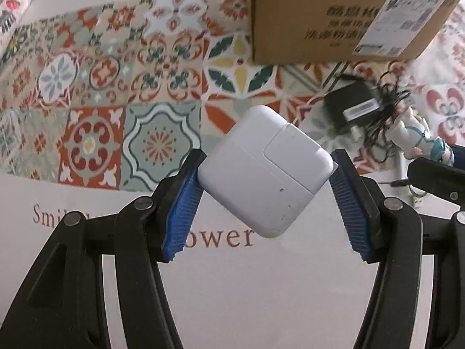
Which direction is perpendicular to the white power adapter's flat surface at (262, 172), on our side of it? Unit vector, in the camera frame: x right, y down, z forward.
(-0.13, 0.03, -0.99)
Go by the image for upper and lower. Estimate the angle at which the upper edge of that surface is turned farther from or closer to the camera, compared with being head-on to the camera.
1 deg closer
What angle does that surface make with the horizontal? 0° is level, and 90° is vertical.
13 deg
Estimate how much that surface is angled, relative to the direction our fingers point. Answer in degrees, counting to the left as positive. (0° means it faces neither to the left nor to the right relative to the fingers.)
1
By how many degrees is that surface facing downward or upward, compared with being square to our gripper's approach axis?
33 deg up
